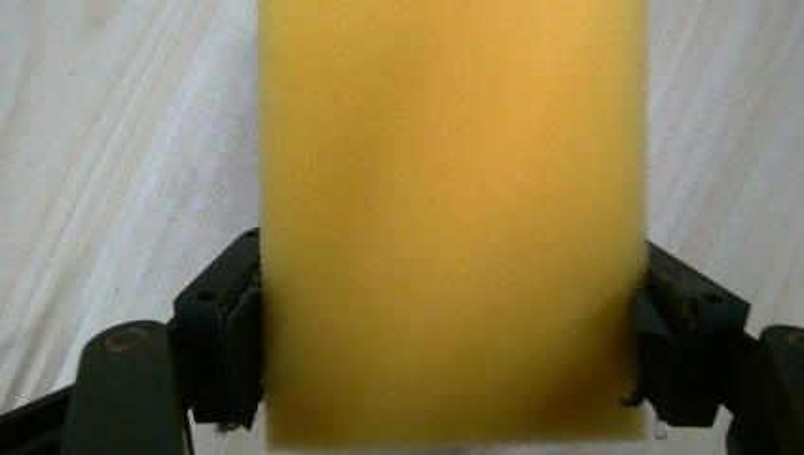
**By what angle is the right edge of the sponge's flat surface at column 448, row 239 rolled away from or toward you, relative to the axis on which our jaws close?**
away by 1 degree

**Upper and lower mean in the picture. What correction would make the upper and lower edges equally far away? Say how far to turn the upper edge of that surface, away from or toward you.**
turn it away from me by 4 degrees

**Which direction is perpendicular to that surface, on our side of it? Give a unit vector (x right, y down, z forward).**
x=0.02, y=0.05, z=-1.00

